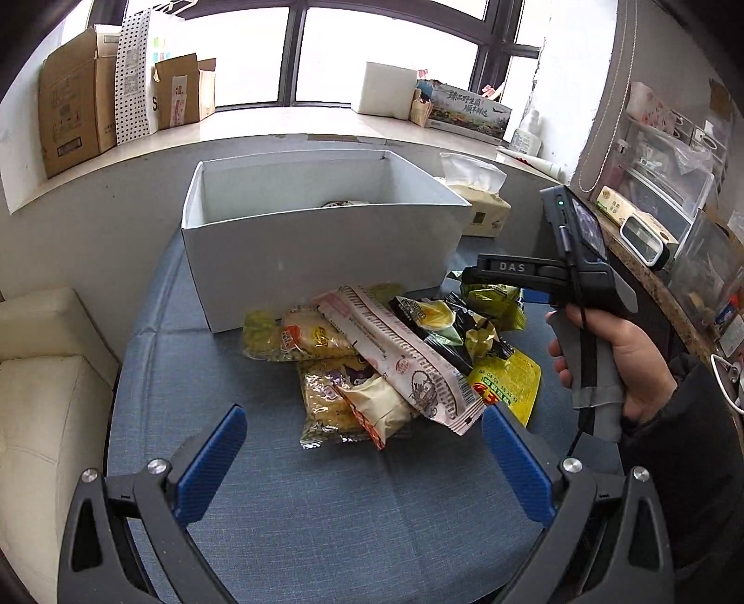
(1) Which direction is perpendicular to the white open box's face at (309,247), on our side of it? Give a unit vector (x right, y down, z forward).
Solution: (0.39, 0.67, -0.63)
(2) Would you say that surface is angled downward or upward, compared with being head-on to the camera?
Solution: Downward
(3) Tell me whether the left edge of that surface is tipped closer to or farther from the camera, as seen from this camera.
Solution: Closer to the camera
